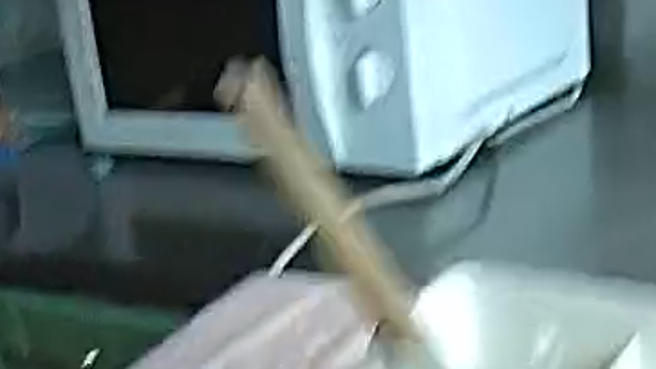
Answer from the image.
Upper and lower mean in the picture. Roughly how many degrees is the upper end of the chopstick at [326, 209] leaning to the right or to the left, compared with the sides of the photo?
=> 35 degrees to the left
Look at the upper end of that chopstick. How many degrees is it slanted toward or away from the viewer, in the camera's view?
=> 4 degrees toward the viewer
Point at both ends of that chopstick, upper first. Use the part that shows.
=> [228, 64] and [427, 353]
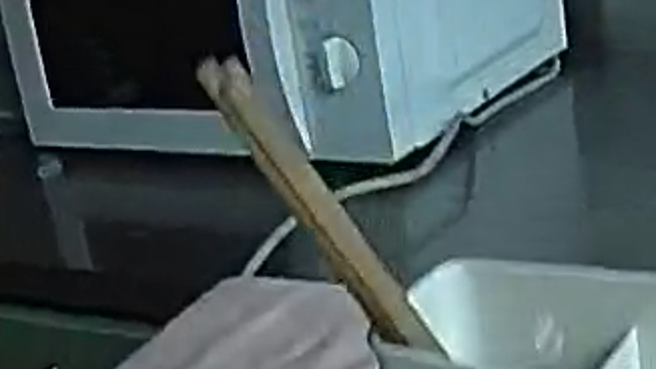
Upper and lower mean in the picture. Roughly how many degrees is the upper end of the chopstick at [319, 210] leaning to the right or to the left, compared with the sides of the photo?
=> 36 degrees to the left
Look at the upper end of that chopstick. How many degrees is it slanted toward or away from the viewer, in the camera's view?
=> 1 degree away from the viewer
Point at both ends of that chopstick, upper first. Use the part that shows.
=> [210, 58] and [431, 362]
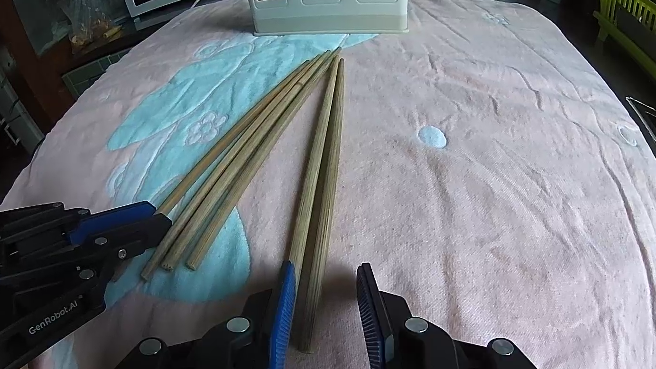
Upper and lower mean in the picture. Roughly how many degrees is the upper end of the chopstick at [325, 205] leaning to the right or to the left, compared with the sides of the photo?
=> 8 degrees to the right
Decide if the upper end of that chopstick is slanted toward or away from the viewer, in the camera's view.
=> away from the viewer
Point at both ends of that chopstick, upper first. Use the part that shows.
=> [344, 59] and [305, 352]
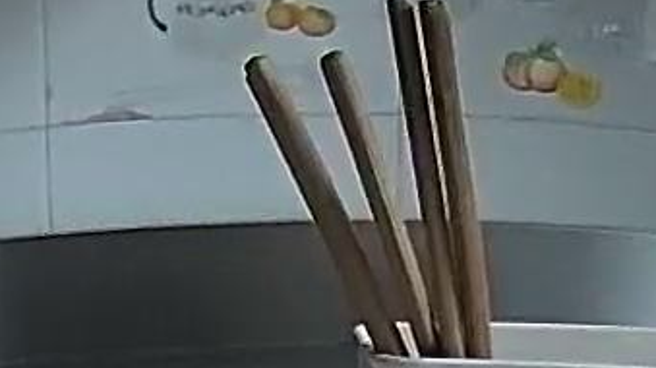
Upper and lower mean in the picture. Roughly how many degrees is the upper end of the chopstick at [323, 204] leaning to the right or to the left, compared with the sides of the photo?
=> 25 degrees to the left
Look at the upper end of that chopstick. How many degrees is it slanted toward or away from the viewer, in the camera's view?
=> 12 degrees toward the viewer
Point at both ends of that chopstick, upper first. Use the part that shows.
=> [253, 58] and [390, 352]
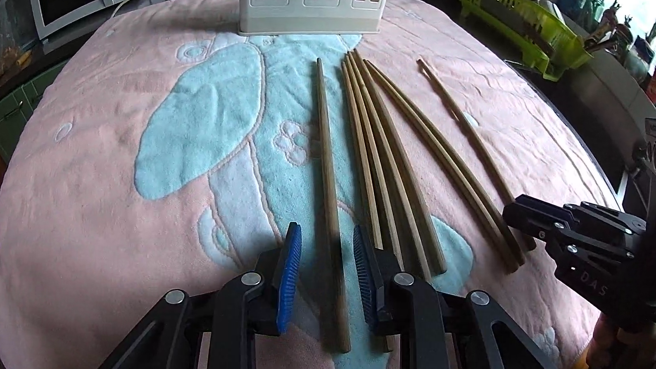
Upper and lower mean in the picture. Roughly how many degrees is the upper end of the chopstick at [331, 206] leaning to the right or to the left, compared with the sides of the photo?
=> 5 degrees to the left
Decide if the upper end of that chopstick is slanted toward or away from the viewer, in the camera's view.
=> away from the viewer
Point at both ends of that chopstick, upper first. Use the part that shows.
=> [318, 58] and [344, 352]
